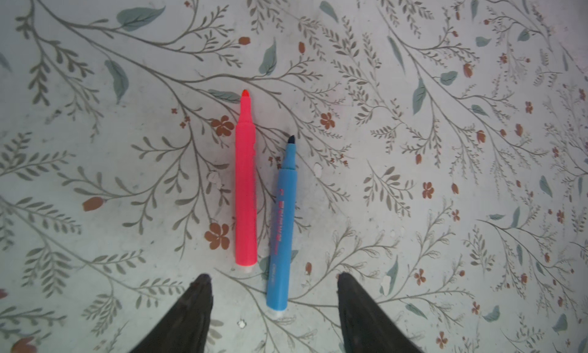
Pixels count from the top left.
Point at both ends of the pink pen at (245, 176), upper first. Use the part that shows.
(245, 89) and (245, 267)
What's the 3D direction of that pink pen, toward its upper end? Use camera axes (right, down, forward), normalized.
x=-0.02, y=-1.00, z=0.05
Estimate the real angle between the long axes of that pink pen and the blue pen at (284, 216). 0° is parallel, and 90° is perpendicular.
7°.
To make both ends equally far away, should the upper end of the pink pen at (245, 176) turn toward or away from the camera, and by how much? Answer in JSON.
{"turn": "toward", "degrees": 3}
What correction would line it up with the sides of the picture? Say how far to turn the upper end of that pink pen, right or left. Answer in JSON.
{"turn": "none", "degrees": 0}
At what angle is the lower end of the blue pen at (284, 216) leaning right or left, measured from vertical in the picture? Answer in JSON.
{"direction": "left", "degrees": 5}
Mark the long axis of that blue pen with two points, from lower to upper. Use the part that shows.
(275, 310) and (292, 135)
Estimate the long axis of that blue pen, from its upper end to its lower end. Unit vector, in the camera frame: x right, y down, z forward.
x=-0.09, y=0.99, z=-0.10
